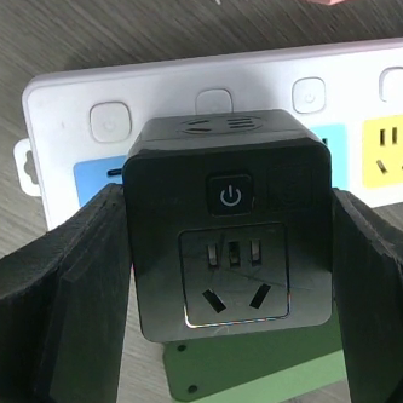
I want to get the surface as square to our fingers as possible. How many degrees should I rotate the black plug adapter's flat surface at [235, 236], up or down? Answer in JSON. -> {"turn": "down", "degrees": 41}
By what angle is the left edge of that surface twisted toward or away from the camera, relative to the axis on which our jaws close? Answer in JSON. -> {"direction": "toward", "degrees": 5}
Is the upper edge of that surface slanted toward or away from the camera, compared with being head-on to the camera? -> Toward
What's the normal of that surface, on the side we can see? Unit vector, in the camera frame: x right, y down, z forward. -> (0.02, 0.29, -0.96)
